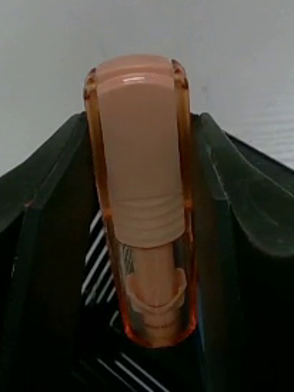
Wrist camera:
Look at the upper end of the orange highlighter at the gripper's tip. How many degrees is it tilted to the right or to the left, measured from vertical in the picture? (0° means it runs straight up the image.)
to the left by 5°
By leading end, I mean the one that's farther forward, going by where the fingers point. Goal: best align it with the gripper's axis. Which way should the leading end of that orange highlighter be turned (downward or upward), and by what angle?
turn it downward by 56°
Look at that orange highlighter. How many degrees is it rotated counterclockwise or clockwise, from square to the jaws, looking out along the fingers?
counterclockwise by 3°
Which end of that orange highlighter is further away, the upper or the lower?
the lower end
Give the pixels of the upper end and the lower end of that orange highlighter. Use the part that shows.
(135,55) and (159,347)
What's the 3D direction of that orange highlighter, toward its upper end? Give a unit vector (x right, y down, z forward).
(-0.08, -0.86, -0.50)
